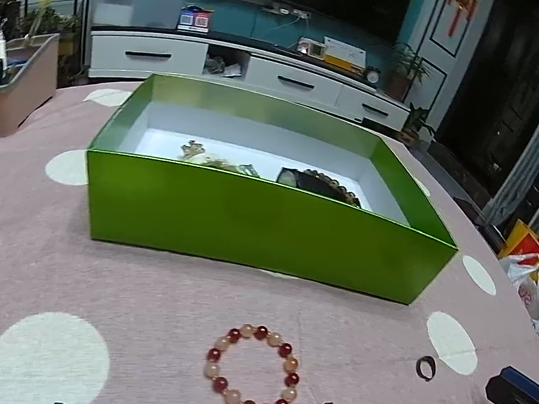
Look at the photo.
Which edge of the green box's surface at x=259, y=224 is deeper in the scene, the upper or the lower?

the lower edge

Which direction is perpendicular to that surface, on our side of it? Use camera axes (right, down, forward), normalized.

[0.07, 0.58, -0.81]

